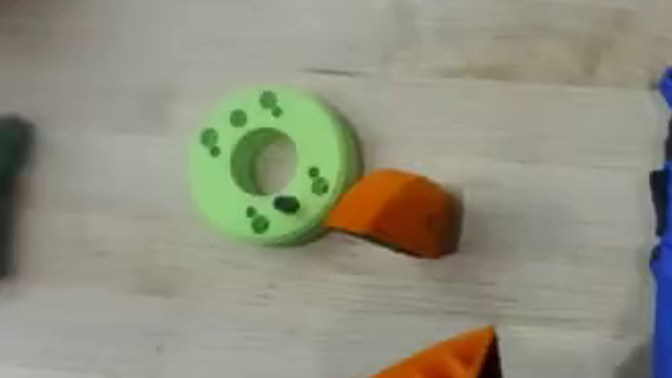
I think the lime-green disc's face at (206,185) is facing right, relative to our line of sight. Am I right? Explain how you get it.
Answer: Normal (right, down, forward): (-0.44, -0.21, -0.87)
Result: No
